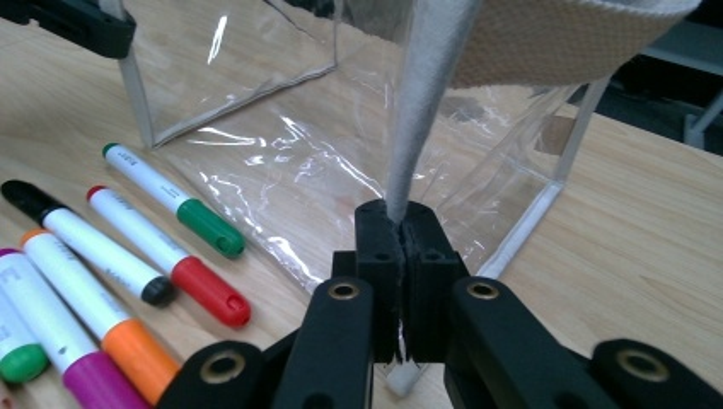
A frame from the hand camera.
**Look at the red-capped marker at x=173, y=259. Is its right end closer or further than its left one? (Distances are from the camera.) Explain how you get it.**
Ends: right x=246, y=322; left x=92, y=188
Axis, left to right (right, down, forward): [0.80, 0.48, -0.36]
Result: Closer.

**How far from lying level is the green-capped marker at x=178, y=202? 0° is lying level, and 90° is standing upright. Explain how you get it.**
Ends: left x=106, y=145; right x=242, y=251
Axis, right to left (right, down, forward): [-0.79, -0.46, 0.41]
Up: [0.08, -0.69, -0.72]
Result: 2 degrees.

